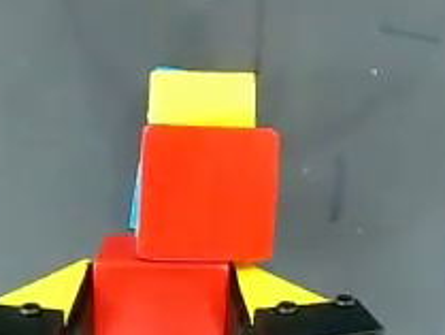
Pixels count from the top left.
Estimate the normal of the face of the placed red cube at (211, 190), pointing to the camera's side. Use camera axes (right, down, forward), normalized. x=0.13, y=0.10, z=-0.99
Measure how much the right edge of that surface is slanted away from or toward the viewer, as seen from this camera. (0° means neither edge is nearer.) 6 degrees away.
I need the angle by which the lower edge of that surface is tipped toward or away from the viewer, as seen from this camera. 9 degrees away.
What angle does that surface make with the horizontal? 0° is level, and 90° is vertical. 1 degree.
